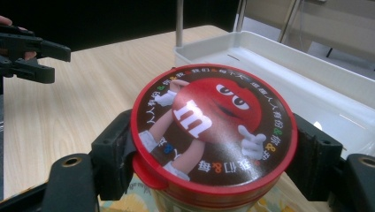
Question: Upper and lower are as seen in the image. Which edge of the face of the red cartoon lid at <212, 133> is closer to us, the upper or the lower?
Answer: Lower

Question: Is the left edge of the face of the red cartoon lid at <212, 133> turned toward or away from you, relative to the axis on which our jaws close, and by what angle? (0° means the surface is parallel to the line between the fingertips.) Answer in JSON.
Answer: {"direction": "toward", "degrees": 2}

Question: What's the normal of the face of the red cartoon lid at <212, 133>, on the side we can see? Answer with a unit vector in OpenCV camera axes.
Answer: x=0.04, y=-0.67, z=-0.74

